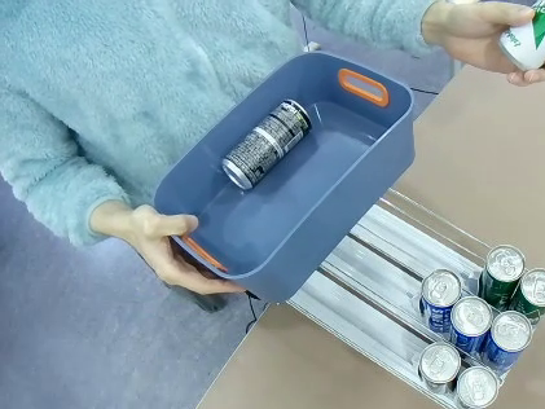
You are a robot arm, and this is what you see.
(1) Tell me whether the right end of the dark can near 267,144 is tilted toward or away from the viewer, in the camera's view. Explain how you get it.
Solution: Ends: right 304,110; left 232,179
Axis, left to right (right, down, forward): [0.68, -0.71, 0.20]
Result: away
